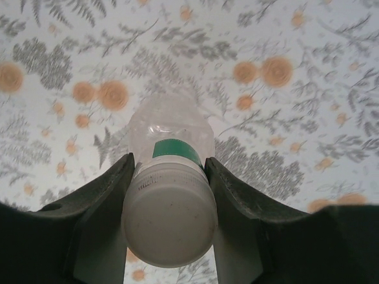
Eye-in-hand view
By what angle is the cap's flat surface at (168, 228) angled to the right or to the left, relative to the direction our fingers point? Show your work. Normal (right, down, forward): x=0.07, y=0.21, z=-0.98
Fingers: x=-0.03, y=-0.80, z=0.60
Result: to the right by 1°
